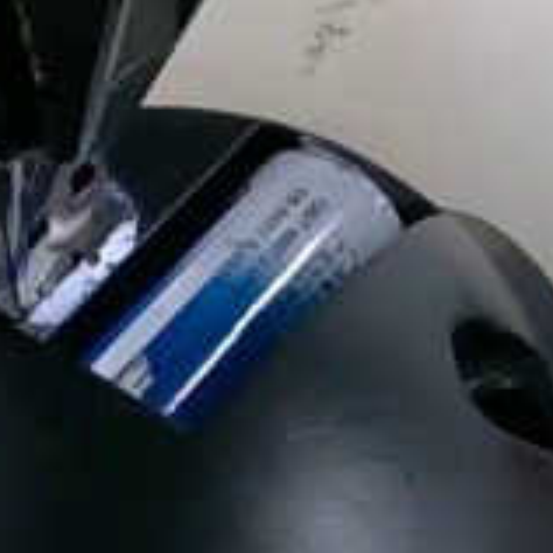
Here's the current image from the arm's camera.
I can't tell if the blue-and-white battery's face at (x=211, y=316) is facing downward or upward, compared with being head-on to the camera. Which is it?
Upward.
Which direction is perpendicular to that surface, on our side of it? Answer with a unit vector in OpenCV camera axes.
[0.14, -0.69, -0.71]
